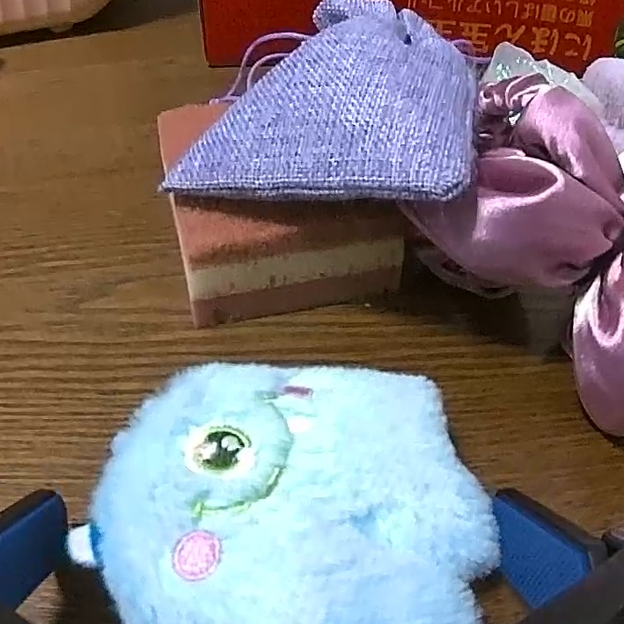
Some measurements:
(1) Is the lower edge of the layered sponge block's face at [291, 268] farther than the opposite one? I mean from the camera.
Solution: yes
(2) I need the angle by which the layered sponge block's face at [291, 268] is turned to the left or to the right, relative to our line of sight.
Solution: 16° to the right
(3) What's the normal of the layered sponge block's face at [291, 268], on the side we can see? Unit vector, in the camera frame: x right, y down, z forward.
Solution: (0.25, 0.63, -0.73)
